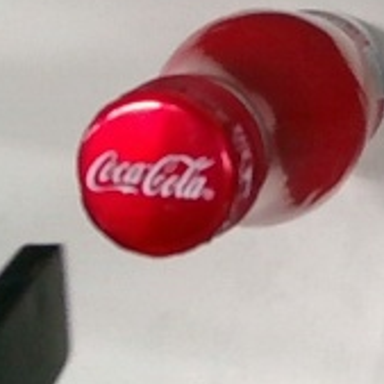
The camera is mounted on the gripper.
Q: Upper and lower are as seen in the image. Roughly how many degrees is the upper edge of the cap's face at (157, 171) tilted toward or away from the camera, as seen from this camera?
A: 12 degrees toward the camera
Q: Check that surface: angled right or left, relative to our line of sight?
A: left
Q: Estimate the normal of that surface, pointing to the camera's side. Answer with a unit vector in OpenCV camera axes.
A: (-0.19, 0.22, -0.96)
